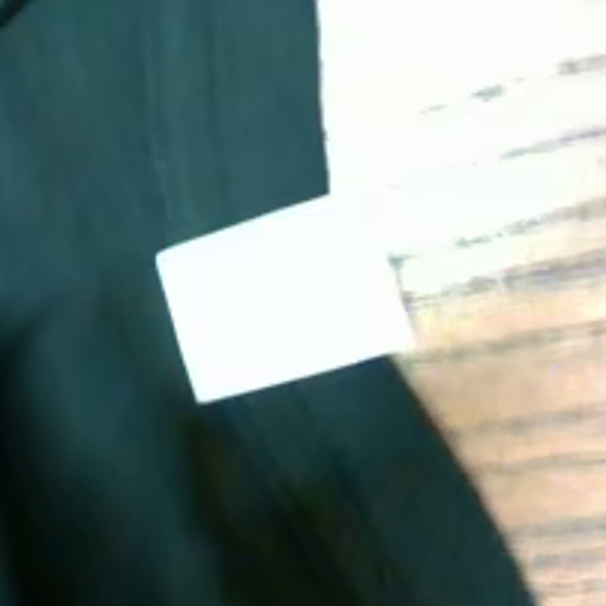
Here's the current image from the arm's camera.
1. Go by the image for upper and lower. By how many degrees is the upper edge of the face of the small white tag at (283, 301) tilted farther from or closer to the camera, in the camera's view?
0°
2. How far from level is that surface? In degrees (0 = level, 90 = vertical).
0°
